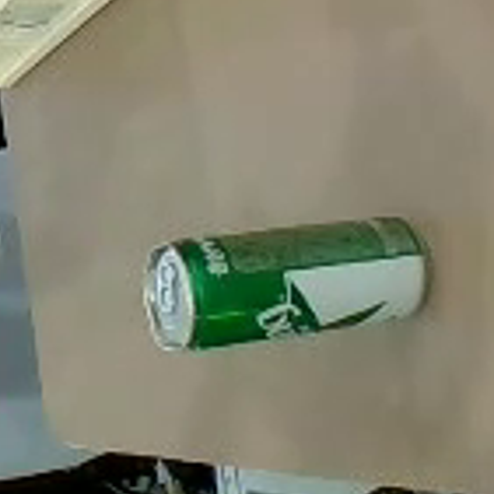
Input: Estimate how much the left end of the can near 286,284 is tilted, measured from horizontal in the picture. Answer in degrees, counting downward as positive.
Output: 9
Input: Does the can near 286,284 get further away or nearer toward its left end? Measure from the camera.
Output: nearer
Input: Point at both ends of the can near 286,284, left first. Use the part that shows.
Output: 144,307 and 428,262
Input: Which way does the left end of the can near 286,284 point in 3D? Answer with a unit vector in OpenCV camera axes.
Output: (-0.89, 0.13, -0.43)
